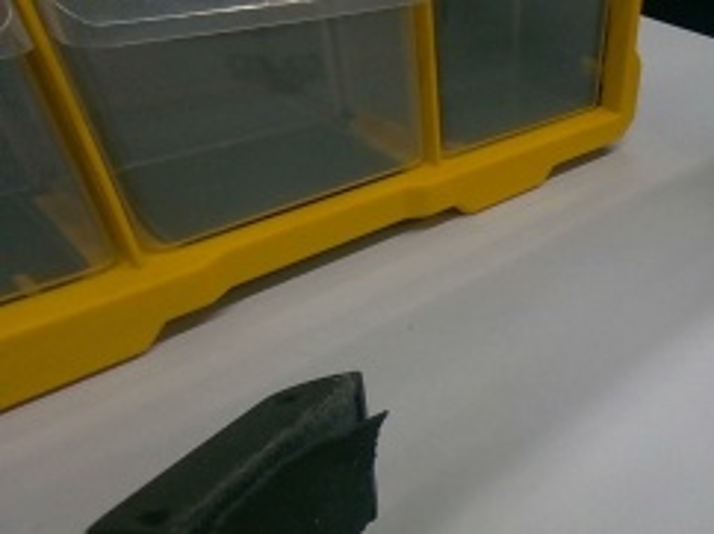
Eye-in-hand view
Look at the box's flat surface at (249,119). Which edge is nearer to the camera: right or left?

Left.

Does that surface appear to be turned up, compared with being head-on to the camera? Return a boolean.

False

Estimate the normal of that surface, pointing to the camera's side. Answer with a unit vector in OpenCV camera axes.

[0.55, 0.43, -0.72]

